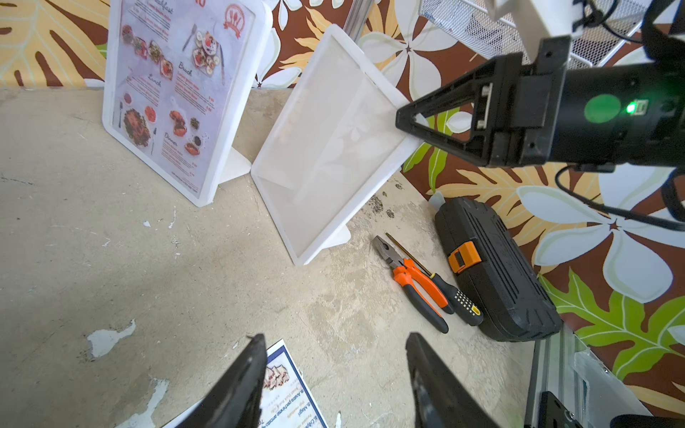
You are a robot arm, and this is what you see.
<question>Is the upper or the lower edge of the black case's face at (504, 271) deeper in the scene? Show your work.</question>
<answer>Normal (right, down, forward): x=0.41, y=-0.59, z=-0.69
Result: upper</answer>
